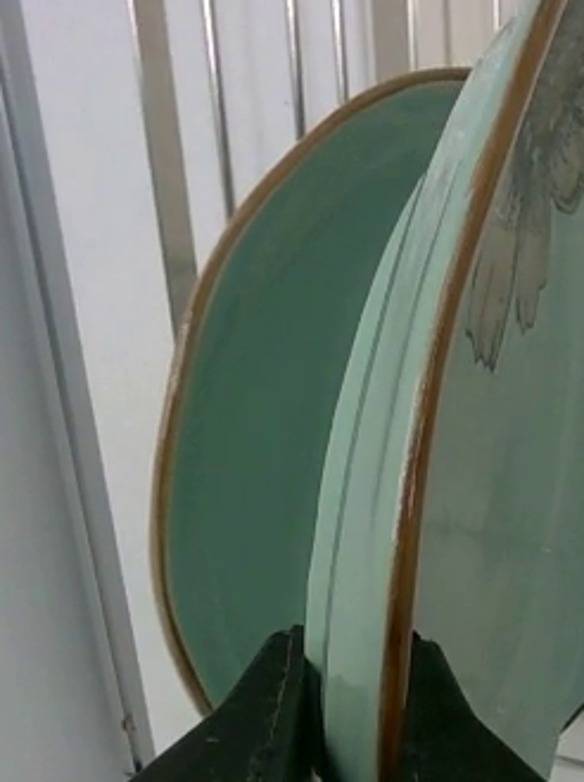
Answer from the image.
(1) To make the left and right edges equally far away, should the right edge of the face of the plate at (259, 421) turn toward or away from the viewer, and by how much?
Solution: Turn it toward the viewer by 23 degrees
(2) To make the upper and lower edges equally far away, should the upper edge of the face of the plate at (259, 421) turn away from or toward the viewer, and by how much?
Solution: Turn it away from the viewer by 7 degrees
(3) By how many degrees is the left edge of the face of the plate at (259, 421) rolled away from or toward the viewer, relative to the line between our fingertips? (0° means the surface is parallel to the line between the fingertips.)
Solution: Toward by 31 degrees
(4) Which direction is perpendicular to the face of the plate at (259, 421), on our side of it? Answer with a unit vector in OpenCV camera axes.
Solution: (0.41, 0.08, -0.91)
